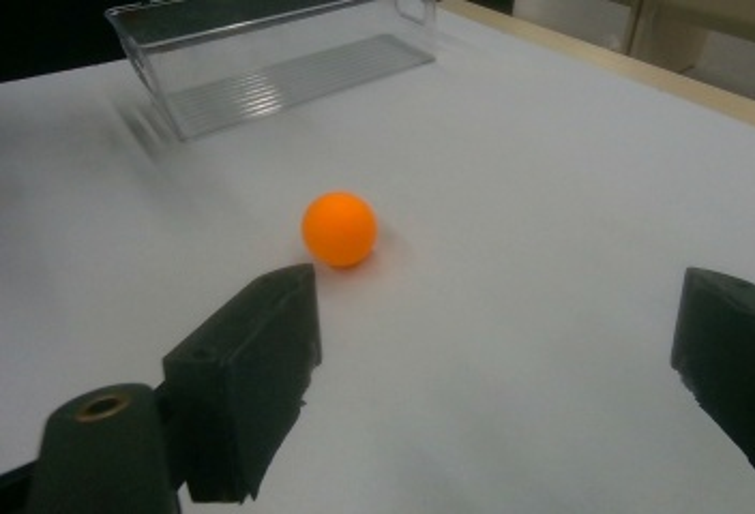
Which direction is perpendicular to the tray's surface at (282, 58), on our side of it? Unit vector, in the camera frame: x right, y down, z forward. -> (0.53, 0.58, -0.62)
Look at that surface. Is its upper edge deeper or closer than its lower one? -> closer
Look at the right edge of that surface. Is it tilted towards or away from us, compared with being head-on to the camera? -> away from us
